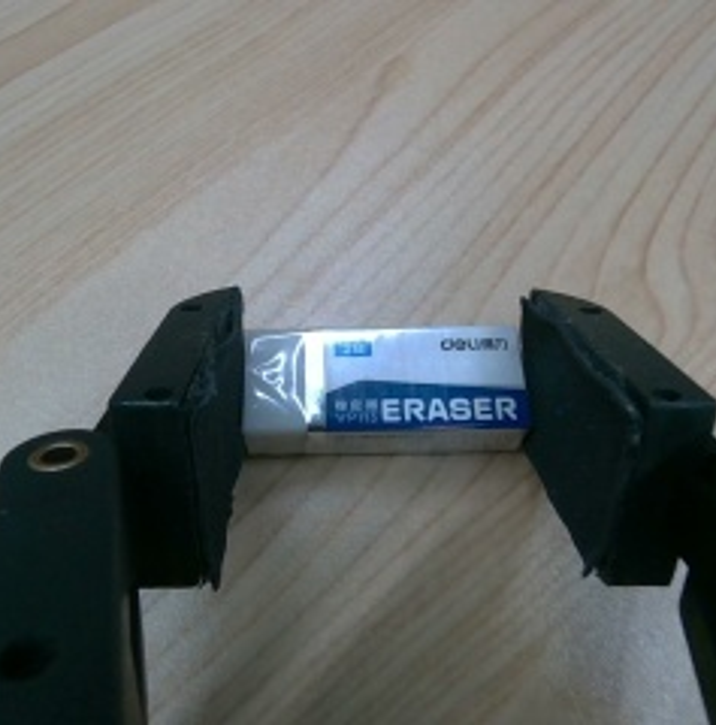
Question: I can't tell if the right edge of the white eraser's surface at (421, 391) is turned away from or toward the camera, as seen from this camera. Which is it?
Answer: away

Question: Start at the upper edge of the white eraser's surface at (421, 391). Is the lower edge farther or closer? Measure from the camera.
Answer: closer

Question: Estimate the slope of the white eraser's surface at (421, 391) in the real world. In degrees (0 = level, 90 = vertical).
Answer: 3°

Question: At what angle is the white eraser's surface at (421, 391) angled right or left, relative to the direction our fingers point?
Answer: right by 4°

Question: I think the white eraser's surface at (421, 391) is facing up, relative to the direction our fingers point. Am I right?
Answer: yes

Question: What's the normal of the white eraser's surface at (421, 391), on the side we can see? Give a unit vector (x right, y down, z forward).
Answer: x=0.08, y=-0.43, z=-0.90

